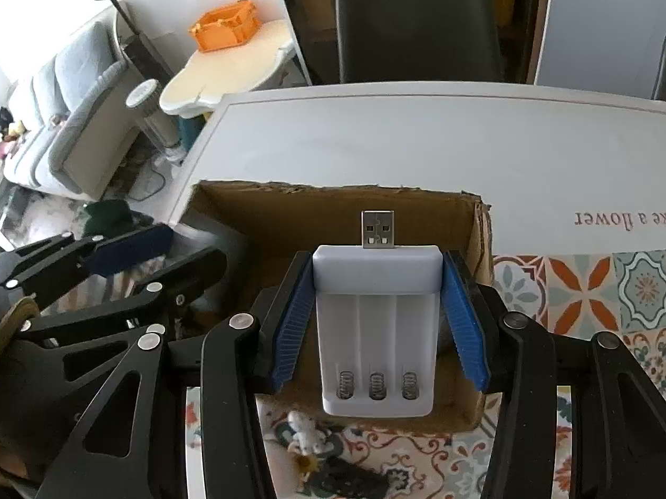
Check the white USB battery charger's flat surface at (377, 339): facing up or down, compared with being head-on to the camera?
Down.
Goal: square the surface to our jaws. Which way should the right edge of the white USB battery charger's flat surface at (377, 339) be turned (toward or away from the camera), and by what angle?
Turn it 3° away from the camera.
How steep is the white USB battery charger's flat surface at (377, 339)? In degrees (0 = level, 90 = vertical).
33°.
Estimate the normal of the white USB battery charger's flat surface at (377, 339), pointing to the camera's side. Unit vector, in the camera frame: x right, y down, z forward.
[-0.18, 0.15, -0.97]
